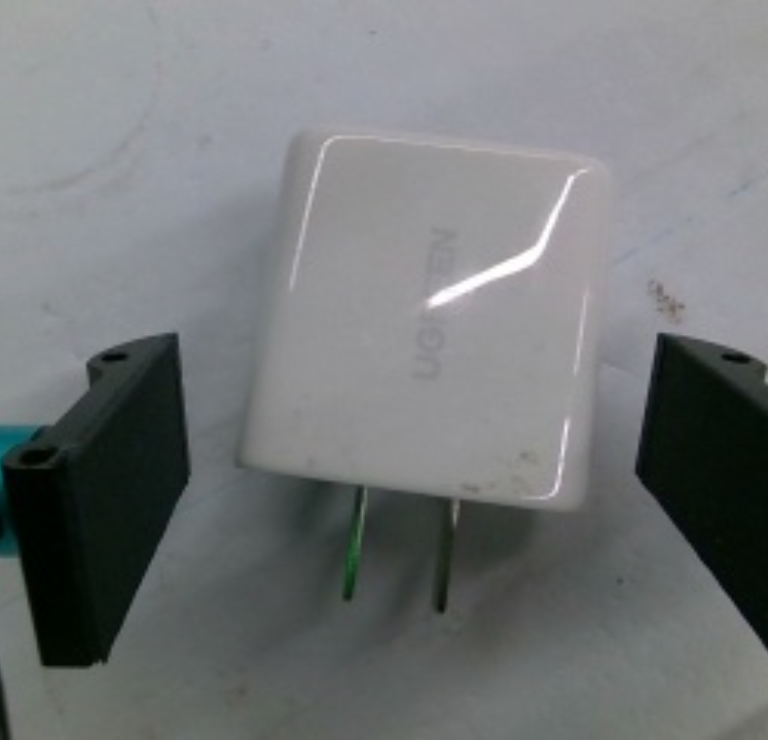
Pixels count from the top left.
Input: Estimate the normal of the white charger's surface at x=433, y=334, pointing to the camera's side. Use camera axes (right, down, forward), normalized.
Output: x=0.02, y=-0.19, z=-0.98
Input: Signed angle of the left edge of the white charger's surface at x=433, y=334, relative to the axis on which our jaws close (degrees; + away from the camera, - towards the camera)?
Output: 1
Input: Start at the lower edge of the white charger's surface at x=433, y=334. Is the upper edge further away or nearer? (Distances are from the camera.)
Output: further away
